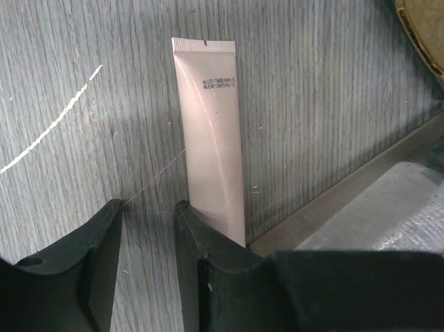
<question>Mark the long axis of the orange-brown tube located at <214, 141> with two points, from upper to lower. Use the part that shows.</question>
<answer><201, 31> and <225, 247></answer>
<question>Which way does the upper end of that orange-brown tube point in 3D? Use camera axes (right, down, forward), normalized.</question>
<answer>(-0.10, -0.94, -0.31)</answer>
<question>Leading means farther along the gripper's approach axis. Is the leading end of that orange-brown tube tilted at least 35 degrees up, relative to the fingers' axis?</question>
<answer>yes</answer>
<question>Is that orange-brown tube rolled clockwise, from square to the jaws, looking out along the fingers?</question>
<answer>no</answer>
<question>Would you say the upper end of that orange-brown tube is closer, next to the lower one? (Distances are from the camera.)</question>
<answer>yes</answer>
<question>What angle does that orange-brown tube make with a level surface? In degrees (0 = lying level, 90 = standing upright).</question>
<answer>4 degrees</answer>
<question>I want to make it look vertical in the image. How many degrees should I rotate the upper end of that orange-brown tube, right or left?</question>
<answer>turn it right by 6 degrees</answer>
